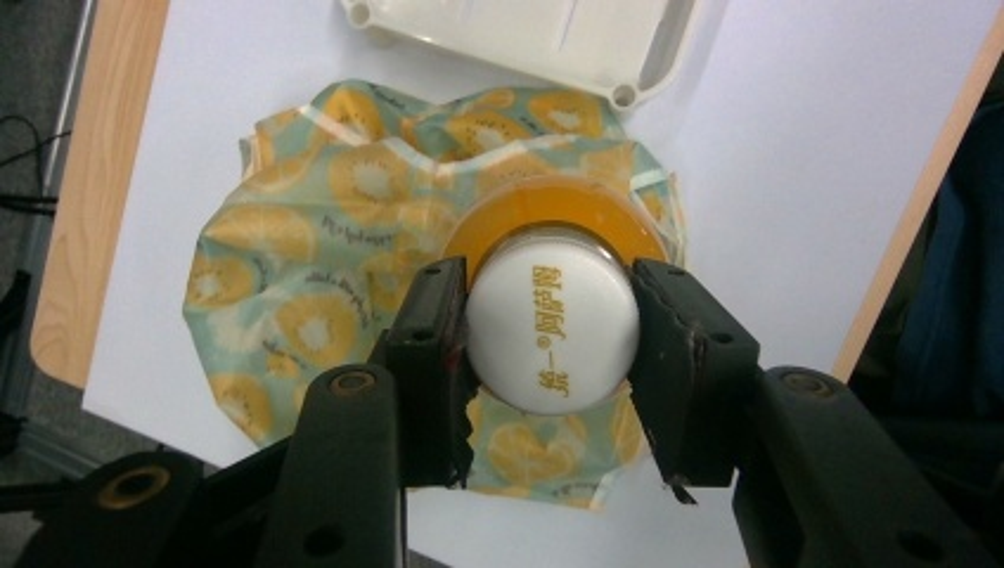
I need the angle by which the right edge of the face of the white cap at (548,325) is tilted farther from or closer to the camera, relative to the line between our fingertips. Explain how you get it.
Normal (right, down, forward): (-0.09, 0.20, -0.98)
Line between the fingertips: (1.00, 0.00, 0.00)
Result: Closer by 5 degrees.

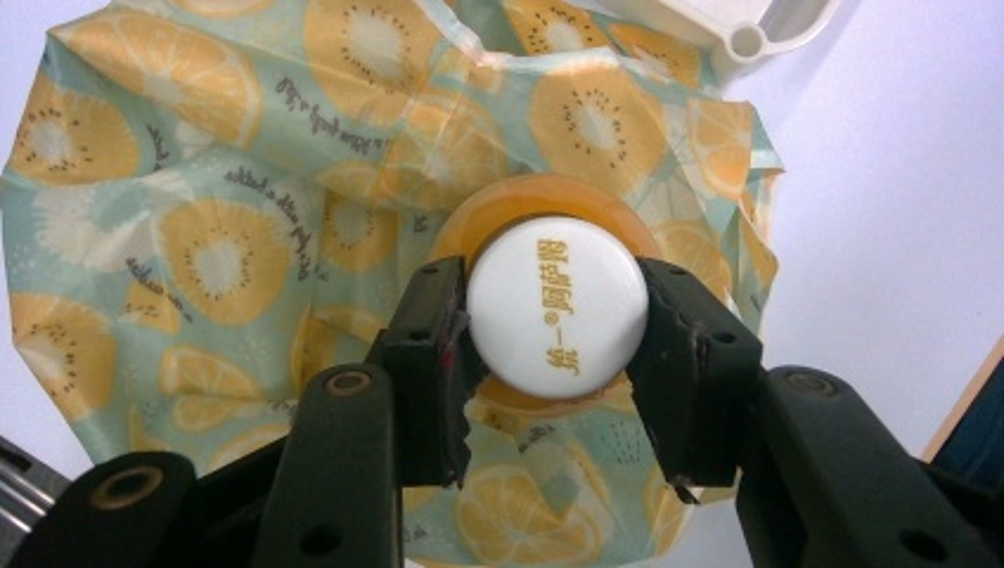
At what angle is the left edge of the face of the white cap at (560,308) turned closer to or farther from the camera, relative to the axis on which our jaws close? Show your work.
Normal (right, down, forward): (-0.06, 0.08, -0.99)
Line between the fingertips: (1.00, 0.00, 0.00)
Result: Farther by 3 degrees.

